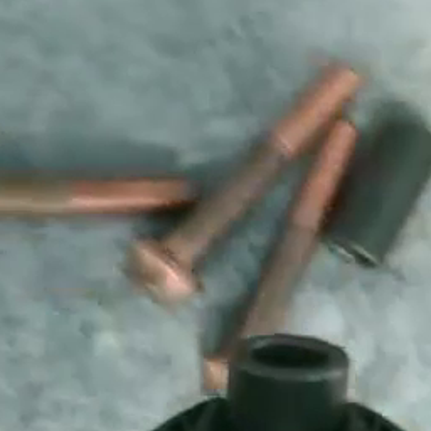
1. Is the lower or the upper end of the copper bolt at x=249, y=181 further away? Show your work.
Ends: lower x=146, y=289; upper x=353, y=70
Axis, upper to lower (right, down, forward): [-0.67, 0.71, -0.23]
Result: the upper end
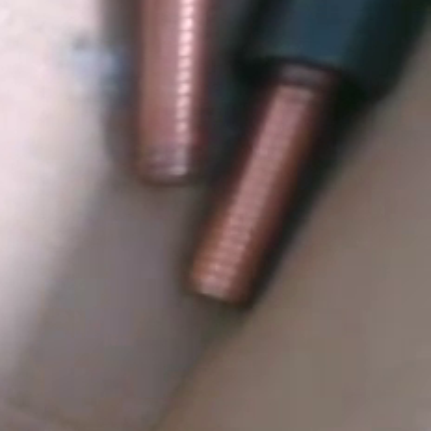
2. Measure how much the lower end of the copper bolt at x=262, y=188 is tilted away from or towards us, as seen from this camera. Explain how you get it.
Ends: lower x=211, y=298; upper x=316, y=68
Axis, upper to lower (right, down, forward): [-0.36, 0.93, -0.08]
Result: towards us by 7°
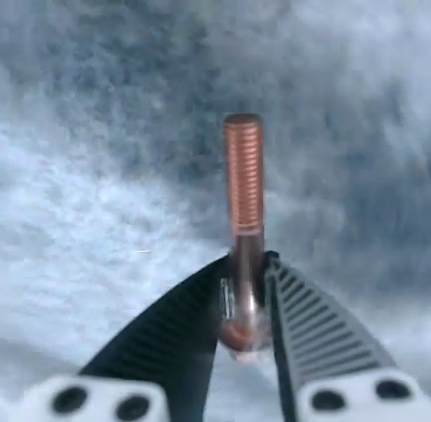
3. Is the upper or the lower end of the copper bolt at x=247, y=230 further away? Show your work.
Ends: lower x=250, y=351; upper x=244, y=113
Axis, upper to lower (right, down, forward): [0.06, 0.90, 0.43]
Result: the lower end
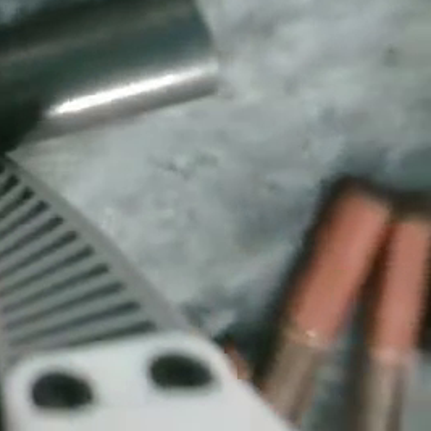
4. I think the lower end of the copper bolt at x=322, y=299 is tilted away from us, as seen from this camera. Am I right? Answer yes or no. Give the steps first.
Ends: lower x=275, y=412; upper x=369, y=188
Axis, upper to lower (right, down, forward): [-0.31, 0.86, 0.41]
Result: yes
